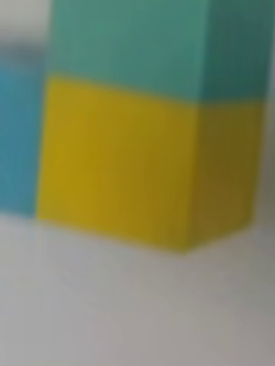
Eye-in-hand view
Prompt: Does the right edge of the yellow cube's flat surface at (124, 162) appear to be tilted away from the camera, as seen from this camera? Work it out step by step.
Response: Normal (right, down, forward): x=-0.47, y=0.20, z=-0.86
Result: nope

